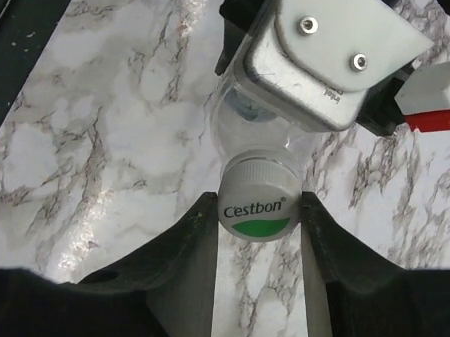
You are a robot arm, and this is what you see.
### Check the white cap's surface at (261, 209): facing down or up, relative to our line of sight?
Down.

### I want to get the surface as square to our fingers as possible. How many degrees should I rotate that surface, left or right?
Turn it left by 3 deg.

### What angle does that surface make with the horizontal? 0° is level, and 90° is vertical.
34 deg.

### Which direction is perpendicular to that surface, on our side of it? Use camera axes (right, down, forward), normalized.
(-0.05, 0.54, -0.84)

